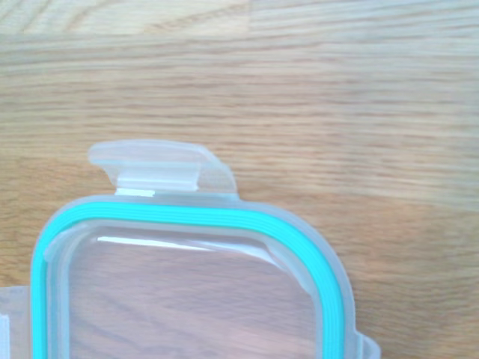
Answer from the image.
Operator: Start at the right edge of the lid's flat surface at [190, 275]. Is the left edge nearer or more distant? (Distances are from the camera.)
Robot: more distant
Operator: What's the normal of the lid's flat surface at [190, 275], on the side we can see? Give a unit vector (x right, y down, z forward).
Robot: (-0.33, 0.03, -0.94)
